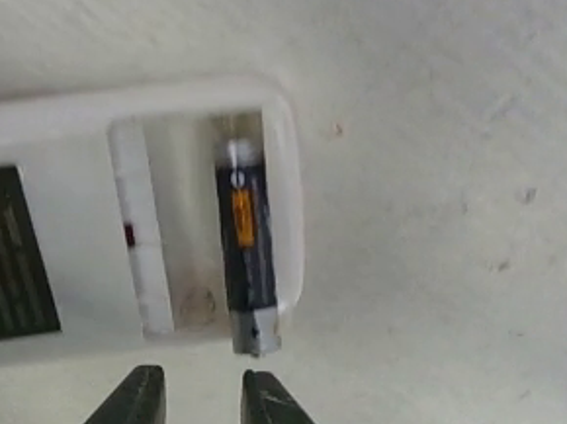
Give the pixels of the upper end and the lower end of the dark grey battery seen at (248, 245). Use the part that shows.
(238, 133) and (257, 356)
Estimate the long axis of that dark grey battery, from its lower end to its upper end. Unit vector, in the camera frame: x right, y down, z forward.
(-0.07, -0.96, -0.27)
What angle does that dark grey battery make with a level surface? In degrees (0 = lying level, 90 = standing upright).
13°
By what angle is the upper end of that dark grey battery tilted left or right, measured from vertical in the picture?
left by 5°
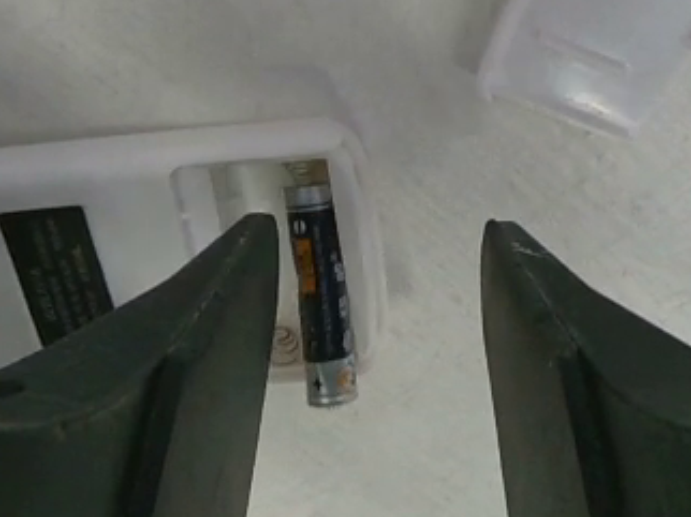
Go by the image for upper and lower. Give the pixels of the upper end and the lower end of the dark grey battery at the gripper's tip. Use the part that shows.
(306, 185) and (338, 405)
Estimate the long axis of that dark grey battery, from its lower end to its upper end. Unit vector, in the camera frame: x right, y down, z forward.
(-0.14, -0.97, -0.22)
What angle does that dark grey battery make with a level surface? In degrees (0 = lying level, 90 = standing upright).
27°
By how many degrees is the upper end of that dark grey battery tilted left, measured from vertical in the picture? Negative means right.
8
